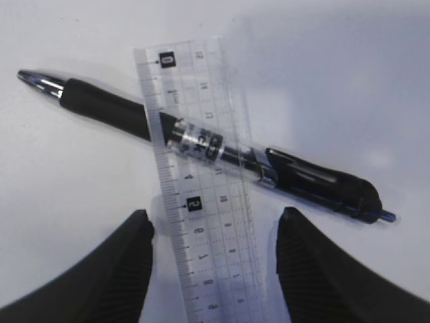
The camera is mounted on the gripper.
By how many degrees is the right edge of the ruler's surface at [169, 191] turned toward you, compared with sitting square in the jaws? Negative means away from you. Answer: -8
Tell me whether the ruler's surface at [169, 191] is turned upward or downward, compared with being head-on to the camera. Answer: Down.
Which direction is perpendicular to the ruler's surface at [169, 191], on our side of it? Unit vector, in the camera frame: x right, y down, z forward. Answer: (0.16, 0.11, -0.98)
